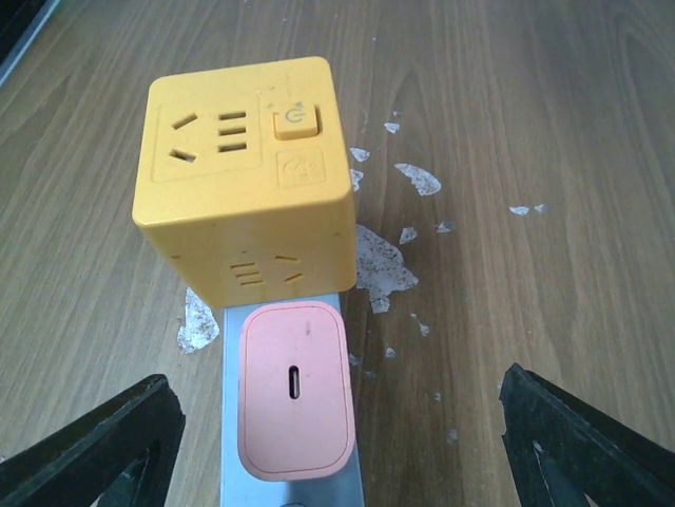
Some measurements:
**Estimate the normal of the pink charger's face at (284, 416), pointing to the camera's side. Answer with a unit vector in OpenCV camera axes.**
x=0.00, y=-0.49, z=-0.87

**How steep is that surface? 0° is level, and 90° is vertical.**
2 degrees.

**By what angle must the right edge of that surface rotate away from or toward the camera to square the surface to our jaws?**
Turn it toward the camera by 1 degree.

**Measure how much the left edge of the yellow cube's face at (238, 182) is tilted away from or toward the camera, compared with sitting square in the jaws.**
Away by 2 degrees.

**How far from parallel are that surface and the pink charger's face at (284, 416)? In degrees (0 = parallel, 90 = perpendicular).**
3 degrees.

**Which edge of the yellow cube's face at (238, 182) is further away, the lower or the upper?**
Upper.

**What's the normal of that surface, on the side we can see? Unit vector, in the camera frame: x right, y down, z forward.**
x=-0.05, y=-0.48, z=-0.88

